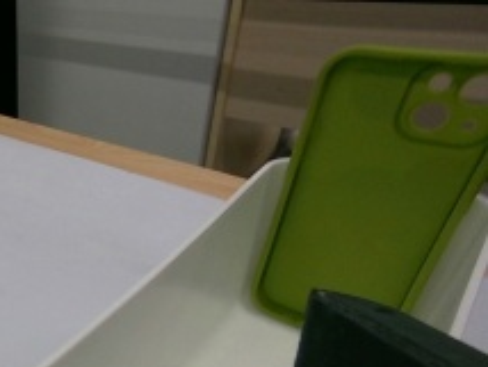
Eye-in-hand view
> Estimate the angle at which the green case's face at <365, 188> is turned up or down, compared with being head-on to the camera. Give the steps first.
Normal (right, down, forward): (-0.28, 0.25, -0.93)
Result: 15° down
